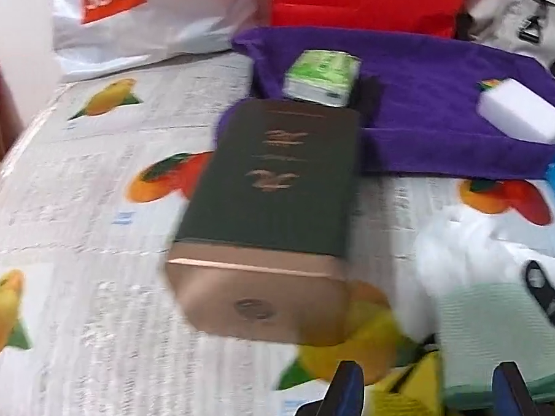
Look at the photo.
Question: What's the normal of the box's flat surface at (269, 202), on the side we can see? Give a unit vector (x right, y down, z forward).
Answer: [-0.03, -0.69, -0.73]

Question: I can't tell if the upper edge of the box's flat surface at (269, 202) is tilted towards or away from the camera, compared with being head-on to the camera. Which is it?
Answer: Away

